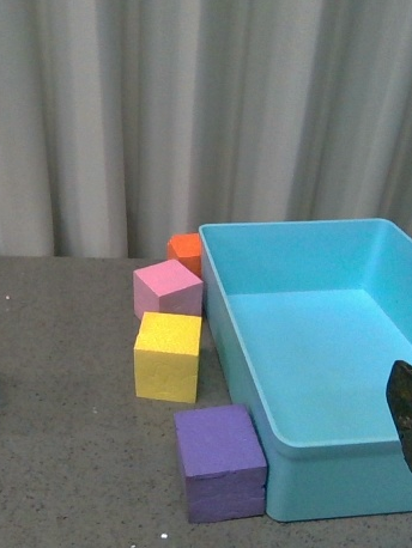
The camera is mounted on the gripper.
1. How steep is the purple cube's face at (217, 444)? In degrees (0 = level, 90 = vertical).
3 deg.
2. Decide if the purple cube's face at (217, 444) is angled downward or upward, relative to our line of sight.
Up.
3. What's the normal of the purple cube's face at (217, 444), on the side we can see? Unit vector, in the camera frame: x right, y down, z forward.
x=0.02, y=-0.84, z=-0.55
